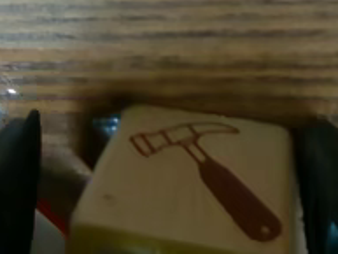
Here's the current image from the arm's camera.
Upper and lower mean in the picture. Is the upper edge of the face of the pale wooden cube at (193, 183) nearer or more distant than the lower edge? More distant.
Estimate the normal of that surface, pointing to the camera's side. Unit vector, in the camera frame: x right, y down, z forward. (0.04, -0.80, -0.60)
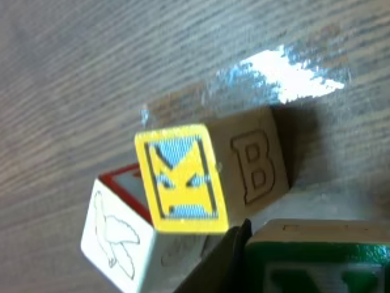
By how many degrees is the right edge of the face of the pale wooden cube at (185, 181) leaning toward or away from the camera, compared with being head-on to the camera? 47 degrees toward.
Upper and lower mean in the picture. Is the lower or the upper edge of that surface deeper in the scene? Lower.
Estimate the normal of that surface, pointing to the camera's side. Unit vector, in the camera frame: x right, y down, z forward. (-0.69, 0.22, -0.69)
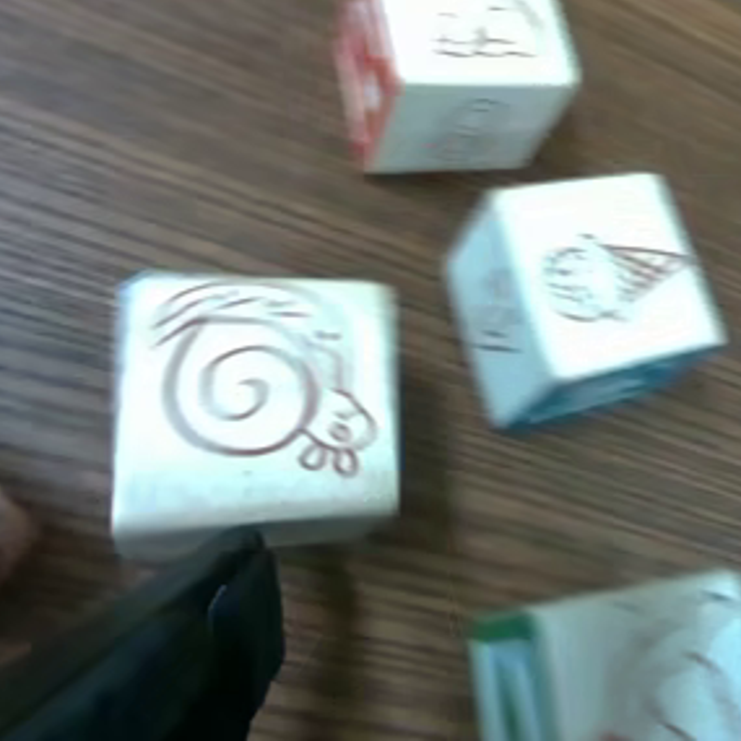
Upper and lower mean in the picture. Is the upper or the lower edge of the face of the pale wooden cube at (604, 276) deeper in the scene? Upper.
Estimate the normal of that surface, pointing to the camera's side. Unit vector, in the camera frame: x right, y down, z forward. (0.13, -0.30, -0.94)
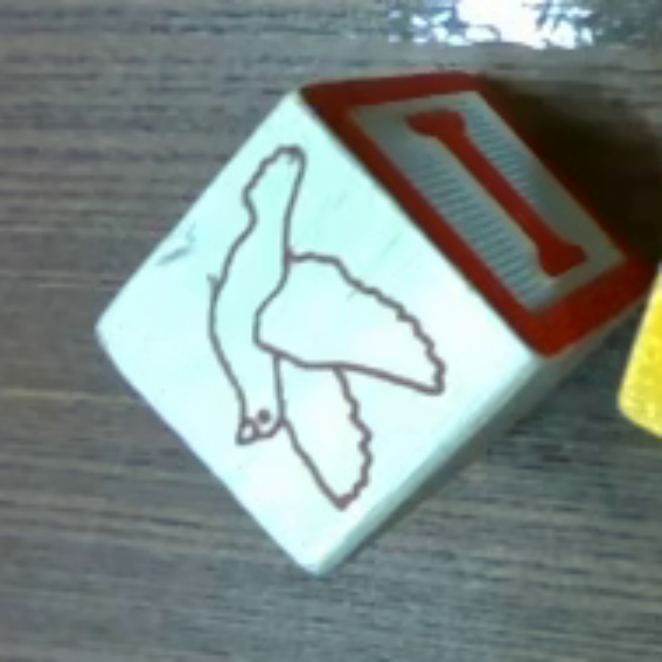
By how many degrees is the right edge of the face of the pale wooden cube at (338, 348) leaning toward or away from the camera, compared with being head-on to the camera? 35 degrees toward.
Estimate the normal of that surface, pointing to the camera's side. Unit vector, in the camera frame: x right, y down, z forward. (-0.56, 0.25, -0.79)
